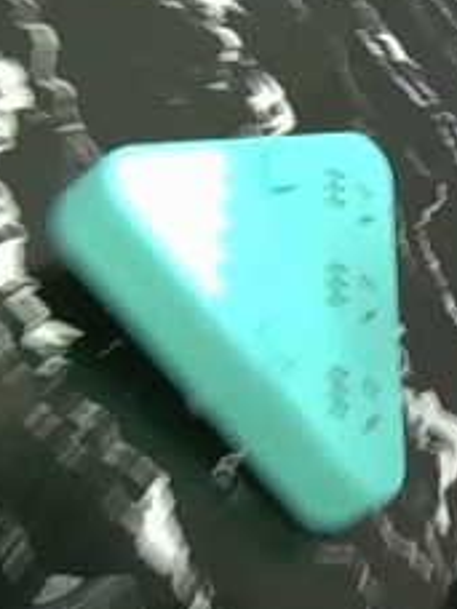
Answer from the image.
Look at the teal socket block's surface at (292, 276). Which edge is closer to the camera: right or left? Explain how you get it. Normal (right, down, forward): x=0.60, y=-0.42, z=-0.68
Result: the left edge
